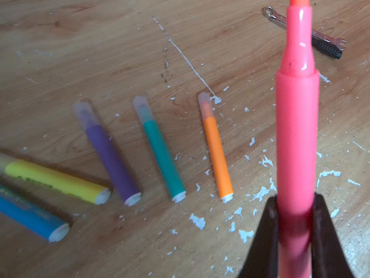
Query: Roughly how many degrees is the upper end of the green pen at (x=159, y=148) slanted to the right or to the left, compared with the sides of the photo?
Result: 22° left
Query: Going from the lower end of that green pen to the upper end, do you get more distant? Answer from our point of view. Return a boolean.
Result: True
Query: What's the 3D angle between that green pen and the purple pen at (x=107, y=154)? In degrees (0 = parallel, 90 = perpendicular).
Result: 8°
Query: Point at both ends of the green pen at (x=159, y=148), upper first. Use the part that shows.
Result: (x=137, y=96) and (x=180, y=201)
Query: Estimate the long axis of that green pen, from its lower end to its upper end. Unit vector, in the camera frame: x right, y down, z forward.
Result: (-0.41, -0.85, 0.33)
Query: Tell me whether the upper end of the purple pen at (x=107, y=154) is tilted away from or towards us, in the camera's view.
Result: Away
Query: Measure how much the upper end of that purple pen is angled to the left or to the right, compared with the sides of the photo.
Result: 30° left
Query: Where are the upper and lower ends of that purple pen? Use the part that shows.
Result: (x=77, y=102) and (x=135, y=203)
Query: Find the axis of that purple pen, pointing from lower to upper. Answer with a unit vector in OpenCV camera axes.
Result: (-0.53, -0.78, 0.34)
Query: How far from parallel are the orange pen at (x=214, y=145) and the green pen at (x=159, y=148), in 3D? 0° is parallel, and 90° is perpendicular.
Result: 12°
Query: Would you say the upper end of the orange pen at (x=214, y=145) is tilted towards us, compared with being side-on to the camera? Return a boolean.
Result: False
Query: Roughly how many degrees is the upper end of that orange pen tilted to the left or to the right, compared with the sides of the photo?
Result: 13° left
